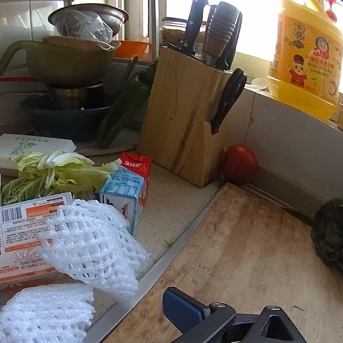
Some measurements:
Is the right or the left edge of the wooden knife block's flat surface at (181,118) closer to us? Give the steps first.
Normal (right, down, forward): (-0.62, 0.27, -0.73)
Result: right
